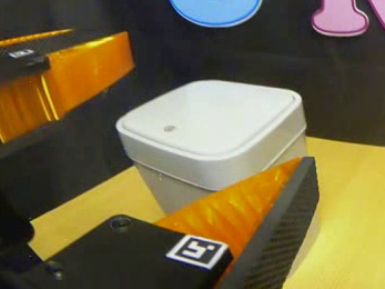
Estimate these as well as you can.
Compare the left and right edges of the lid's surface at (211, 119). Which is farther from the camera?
the left edge
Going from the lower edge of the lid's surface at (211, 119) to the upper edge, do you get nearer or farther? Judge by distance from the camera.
farther
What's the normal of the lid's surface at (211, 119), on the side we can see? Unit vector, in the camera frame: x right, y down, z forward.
x=-0.22, y=-0.83, z=-0.51
